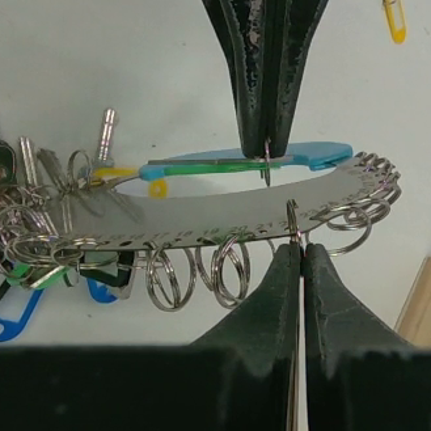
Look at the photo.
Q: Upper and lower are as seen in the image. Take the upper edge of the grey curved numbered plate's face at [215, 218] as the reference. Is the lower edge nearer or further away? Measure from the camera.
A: Nearer.
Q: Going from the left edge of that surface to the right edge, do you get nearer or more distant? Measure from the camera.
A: Nearer.
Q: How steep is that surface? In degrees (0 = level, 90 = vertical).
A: 89°.
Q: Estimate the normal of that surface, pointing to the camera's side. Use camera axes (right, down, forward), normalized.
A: x=-0.29, y=-0.90, z=-0.33
